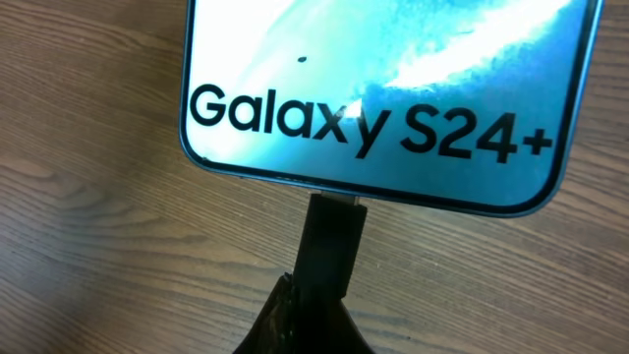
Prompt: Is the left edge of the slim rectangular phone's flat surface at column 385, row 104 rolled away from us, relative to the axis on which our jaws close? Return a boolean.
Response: True

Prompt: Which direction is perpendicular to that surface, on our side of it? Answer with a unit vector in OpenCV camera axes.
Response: (-0.20, 0.12, -0.97)

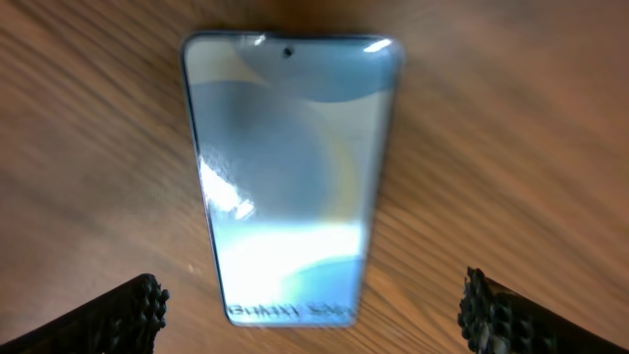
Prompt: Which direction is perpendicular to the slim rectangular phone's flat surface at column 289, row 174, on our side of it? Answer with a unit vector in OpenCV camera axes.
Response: (0.02, 0.51, -0.86)

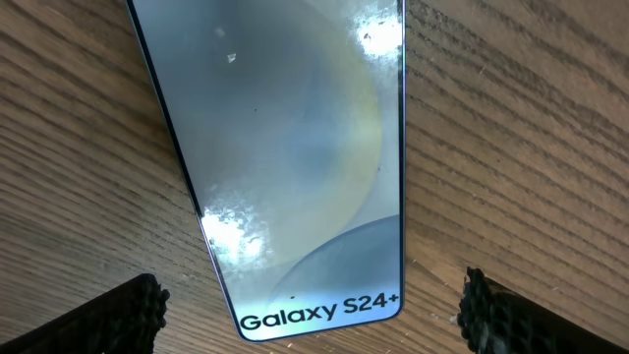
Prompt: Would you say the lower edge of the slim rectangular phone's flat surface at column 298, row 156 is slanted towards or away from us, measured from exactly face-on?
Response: Away from us

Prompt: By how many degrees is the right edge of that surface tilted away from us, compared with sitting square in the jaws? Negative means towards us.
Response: 6

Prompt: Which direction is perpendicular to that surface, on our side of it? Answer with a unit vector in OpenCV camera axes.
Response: (0.11, 0.42, -0.90)

